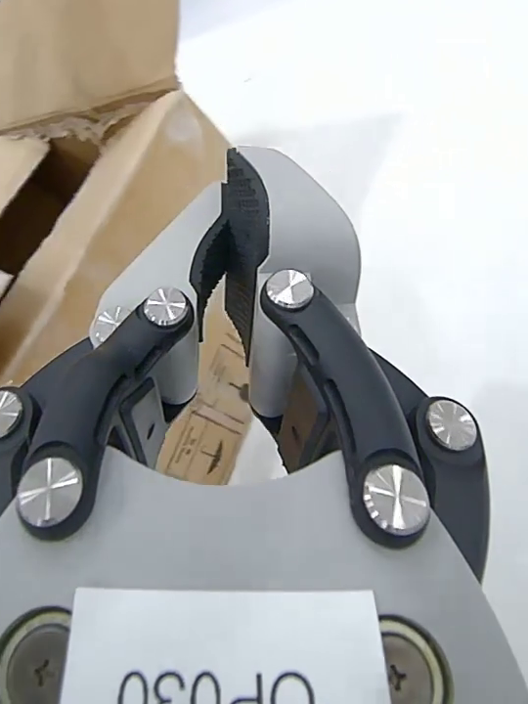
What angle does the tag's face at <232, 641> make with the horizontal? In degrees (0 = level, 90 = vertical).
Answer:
39°
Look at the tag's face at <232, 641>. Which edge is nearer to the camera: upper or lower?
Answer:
lower
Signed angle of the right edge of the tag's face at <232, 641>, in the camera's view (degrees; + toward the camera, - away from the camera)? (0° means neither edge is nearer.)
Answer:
-1
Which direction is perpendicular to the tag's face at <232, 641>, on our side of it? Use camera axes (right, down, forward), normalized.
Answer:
x=0.05, y=-0.62, z=-0.78
